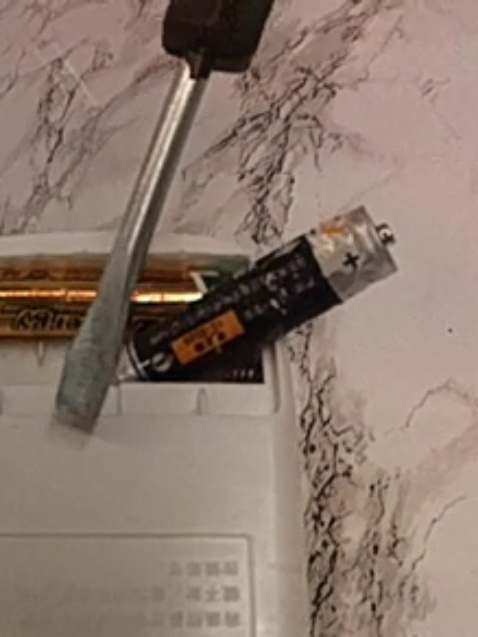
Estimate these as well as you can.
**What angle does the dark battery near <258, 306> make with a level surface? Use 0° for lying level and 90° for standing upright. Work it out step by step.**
Ends: left <129, 386>; right <389, 229>
Axis, right to left (right, down, forward): x=-0.84, y=0.52, z=0.12
Up: x=-0.33, y=-0.57, z=-0.75
Result: 6 degrees

